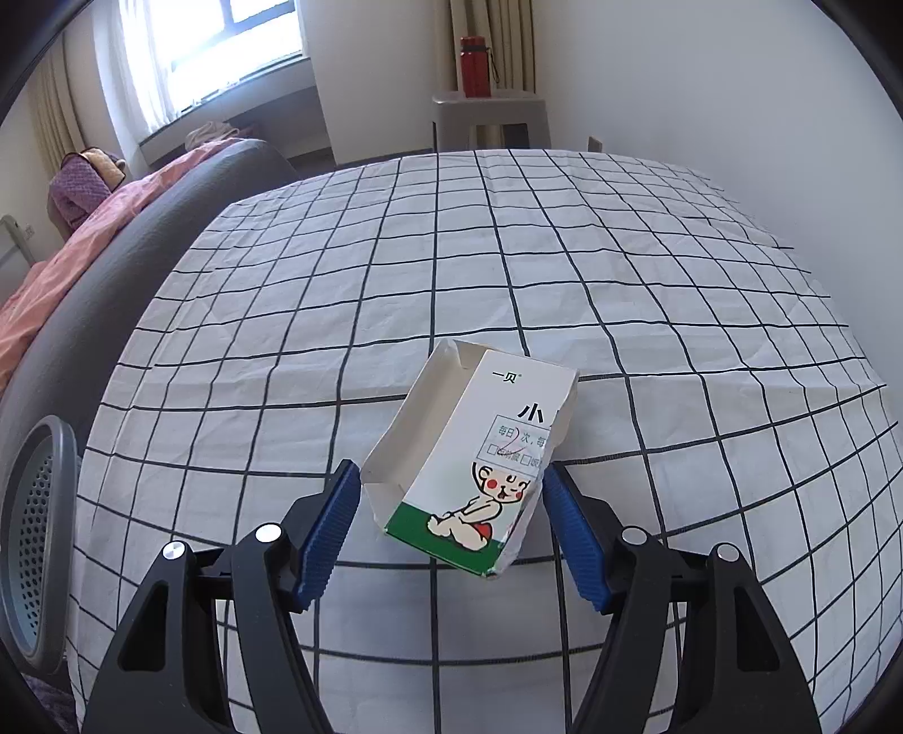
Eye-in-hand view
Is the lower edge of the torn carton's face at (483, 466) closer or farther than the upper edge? Closer
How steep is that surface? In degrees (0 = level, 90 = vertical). 7°
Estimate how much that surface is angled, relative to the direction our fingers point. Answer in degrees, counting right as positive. -10
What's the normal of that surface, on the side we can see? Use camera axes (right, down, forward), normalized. [-0.12, -0.52, -0.84]
